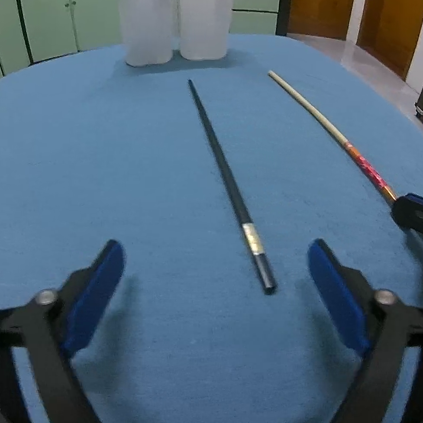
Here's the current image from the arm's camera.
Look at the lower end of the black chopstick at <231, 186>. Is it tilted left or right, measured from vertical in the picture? Right.
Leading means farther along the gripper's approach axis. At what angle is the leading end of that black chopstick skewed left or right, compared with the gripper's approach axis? Left by 16 degrees.
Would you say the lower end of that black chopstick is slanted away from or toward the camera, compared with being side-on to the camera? Toward the camera.
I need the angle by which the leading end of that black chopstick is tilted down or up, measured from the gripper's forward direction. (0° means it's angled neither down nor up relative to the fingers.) Up by 29 degrees.
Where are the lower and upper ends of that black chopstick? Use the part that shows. <273, 294> and <188, 79>
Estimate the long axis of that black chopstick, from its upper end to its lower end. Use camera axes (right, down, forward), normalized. (0.23, 0.77, -0.60)
